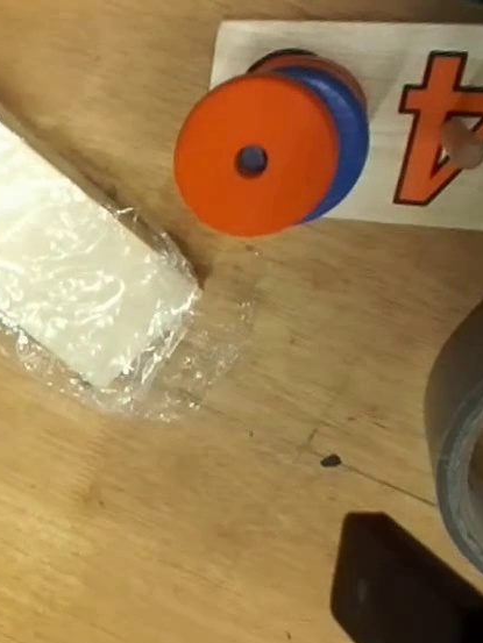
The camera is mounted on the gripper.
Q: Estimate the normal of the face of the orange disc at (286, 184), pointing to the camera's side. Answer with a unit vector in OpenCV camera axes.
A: [-0.10, 0.42, -0.90]
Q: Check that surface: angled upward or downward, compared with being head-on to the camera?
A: downward
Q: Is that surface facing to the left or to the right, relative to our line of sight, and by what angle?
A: to the left by 3 degrees
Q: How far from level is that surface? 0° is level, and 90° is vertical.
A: 6 degrees
